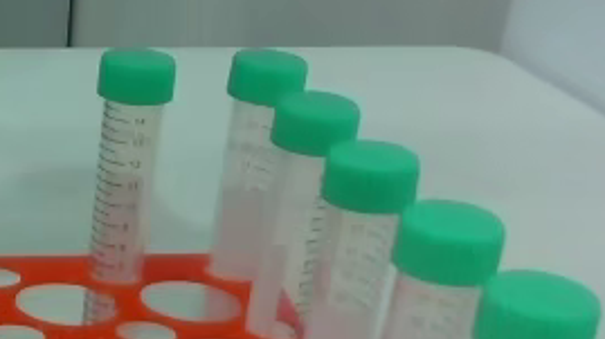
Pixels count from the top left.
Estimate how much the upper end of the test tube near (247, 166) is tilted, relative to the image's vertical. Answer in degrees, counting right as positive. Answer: 5
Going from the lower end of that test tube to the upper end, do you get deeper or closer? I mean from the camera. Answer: closer
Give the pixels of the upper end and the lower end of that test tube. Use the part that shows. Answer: (259, 48) and (236, 280)
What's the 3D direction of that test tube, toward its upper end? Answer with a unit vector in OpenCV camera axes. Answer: x=0.09, y=-0.97, z=-0.23
